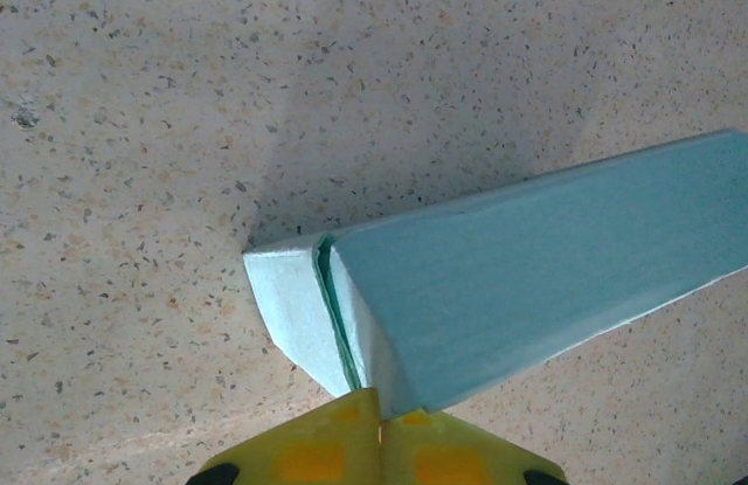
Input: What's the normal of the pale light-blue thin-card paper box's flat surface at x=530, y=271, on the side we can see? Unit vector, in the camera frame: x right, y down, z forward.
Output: x=0.19, y=-0.53, z=-0.83
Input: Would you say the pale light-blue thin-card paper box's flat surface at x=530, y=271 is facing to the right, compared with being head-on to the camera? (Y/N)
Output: Y
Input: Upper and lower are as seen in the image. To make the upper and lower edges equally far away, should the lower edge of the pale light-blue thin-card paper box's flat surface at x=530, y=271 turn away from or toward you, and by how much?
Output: turn it 33 degrees away from me
